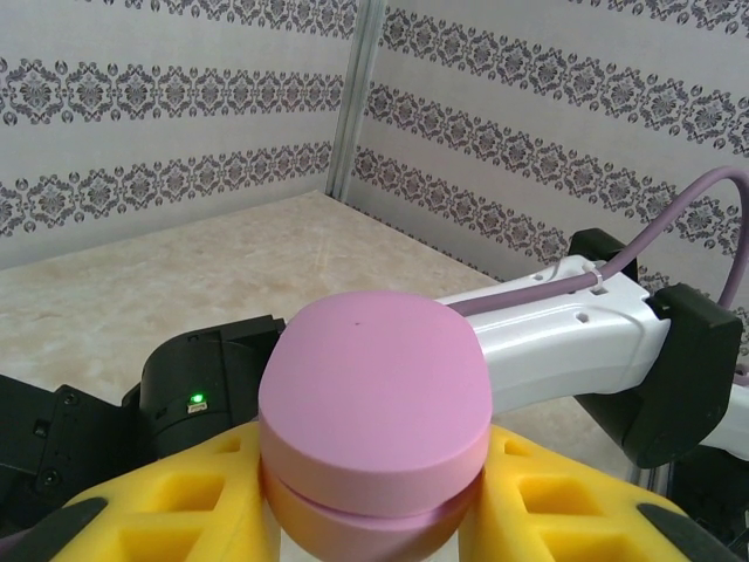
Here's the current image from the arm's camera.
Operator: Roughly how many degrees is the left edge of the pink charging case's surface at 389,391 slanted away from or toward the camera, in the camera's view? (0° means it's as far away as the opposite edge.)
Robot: Toward the camera by 4 degrees.
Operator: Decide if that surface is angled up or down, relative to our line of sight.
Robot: Up.
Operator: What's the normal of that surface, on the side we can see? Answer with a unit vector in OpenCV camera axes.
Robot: (0.02, -0.87, -0.49)
